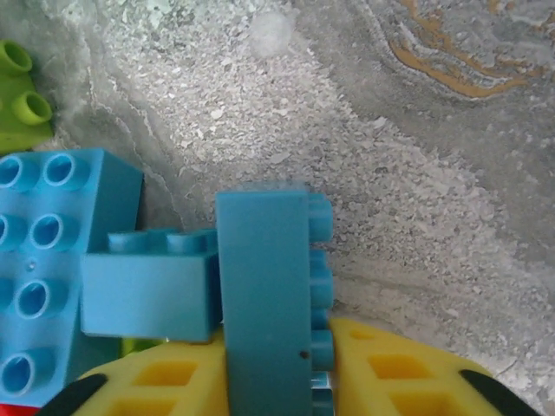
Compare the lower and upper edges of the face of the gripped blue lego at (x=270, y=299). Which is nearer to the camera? Upper.
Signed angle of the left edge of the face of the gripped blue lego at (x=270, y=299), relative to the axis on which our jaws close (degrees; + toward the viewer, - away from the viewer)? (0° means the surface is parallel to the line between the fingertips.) -2
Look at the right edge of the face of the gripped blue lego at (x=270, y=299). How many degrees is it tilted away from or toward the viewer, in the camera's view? 4° toward.
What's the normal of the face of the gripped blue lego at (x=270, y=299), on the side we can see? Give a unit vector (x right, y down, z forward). (-0.04, 0.10, -0.99)
